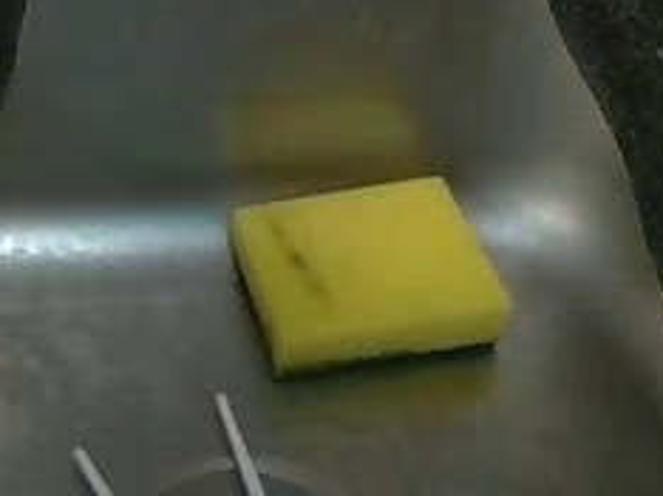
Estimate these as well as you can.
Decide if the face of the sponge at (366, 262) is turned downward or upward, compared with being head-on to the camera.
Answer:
Up
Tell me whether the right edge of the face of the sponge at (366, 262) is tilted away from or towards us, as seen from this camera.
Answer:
Away
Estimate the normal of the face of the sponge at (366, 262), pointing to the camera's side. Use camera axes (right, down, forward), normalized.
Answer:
(0.16, -0.59, -0.79)
